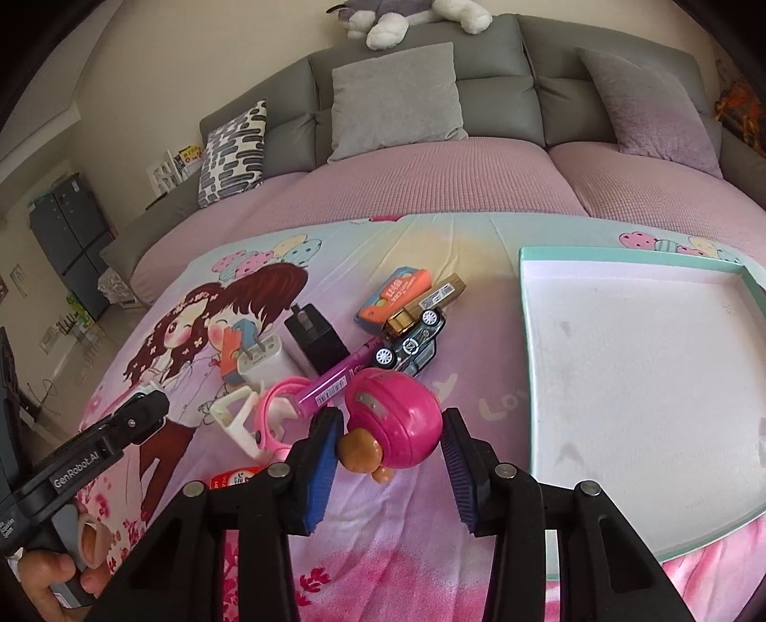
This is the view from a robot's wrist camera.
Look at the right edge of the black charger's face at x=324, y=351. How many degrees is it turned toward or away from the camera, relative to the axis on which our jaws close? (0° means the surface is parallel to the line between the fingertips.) 34° away
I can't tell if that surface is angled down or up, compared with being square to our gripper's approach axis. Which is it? down
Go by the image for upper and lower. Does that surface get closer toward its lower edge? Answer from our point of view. no
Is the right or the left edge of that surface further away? right
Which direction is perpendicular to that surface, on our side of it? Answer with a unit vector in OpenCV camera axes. [0.55, 0.45, -0.70]
